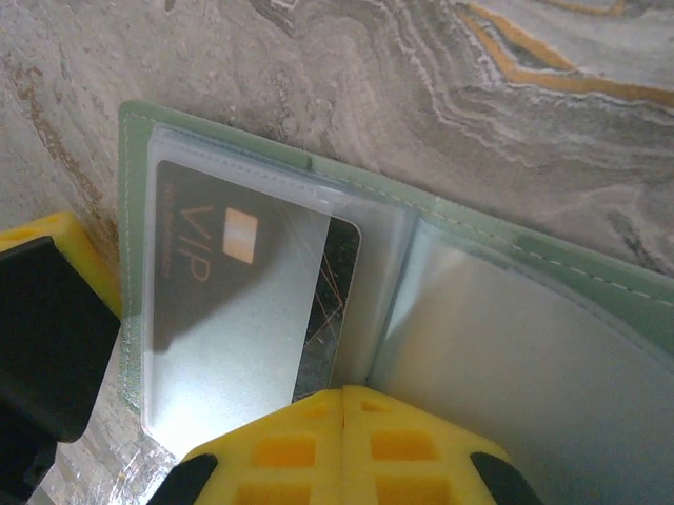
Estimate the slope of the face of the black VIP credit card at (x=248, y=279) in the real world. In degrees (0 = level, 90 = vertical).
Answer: 1°
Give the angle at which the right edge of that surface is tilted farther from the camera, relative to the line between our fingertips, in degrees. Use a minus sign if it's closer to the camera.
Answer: -30
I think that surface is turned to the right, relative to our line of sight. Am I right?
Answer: no
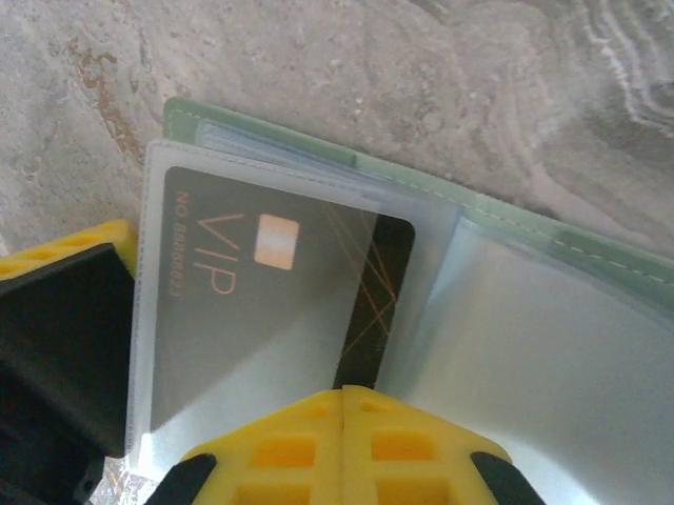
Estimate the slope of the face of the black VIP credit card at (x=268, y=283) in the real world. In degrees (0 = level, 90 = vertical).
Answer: 19°
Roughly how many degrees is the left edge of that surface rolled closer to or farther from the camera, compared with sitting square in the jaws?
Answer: 12° farther
